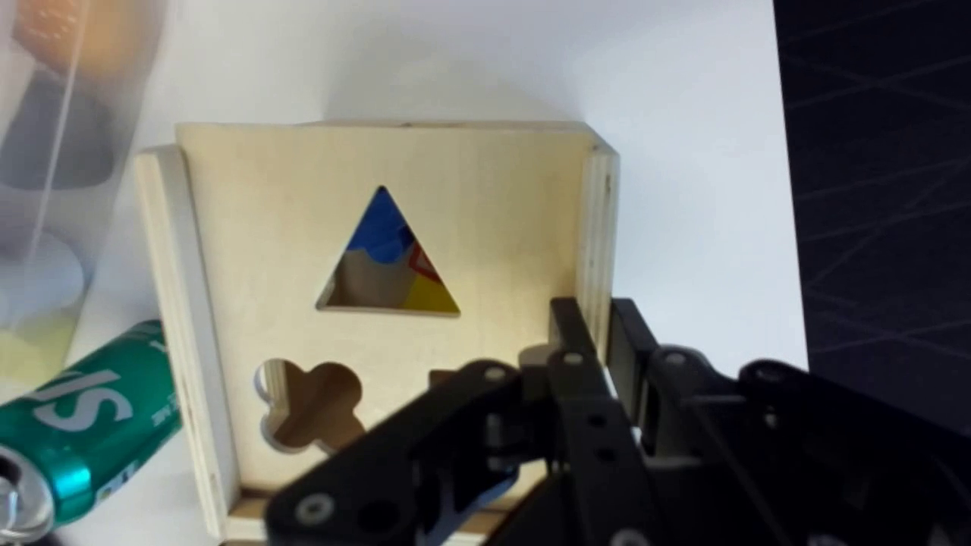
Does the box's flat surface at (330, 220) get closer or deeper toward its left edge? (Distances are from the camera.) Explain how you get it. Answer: Normal (right, down, forward): x=-0.14, y=0.27, z=-0.95
Result: Deeper
